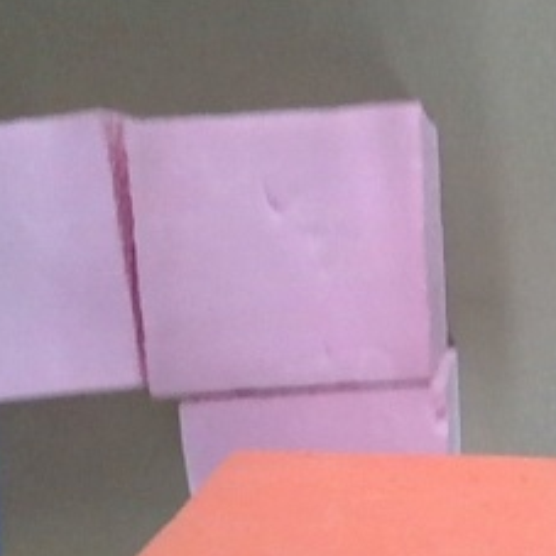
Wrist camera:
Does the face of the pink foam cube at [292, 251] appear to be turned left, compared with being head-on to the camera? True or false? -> True.
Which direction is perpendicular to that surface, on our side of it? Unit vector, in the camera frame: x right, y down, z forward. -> (-0.19, 0.03, -0.98)
